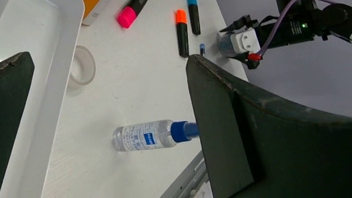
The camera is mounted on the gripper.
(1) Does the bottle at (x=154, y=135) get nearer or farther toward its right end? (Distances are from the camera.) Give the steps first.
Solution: Ends: right (x=197, y=129); left (x=112, y=141)
Axis, left to right (right, down, forward): (0.86, -0.20, -0.47)
Result: nearer
